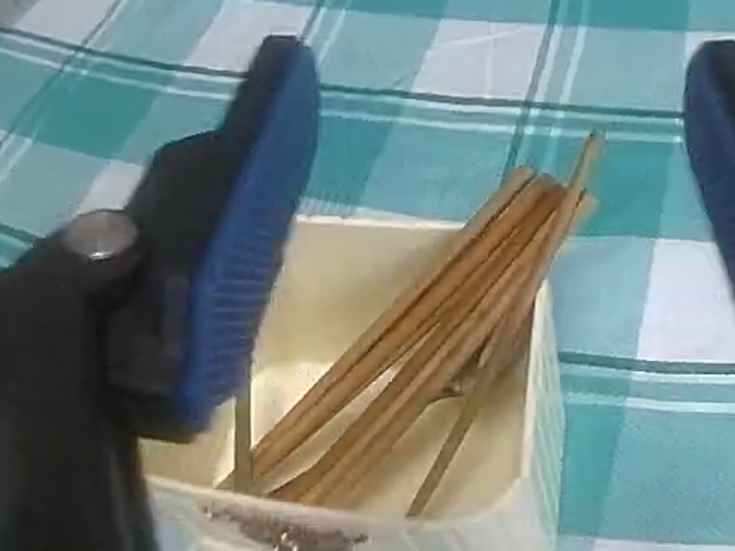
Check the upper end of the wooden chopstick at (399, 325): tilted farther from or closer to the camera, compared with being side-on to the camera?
Closer.

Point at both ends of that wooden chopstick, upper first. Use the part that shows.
(538, 174) and (254, 468)

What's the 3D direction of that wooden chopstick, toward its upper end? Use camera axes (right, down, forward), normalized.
x=0.61, y=-0.69, z=-0.39

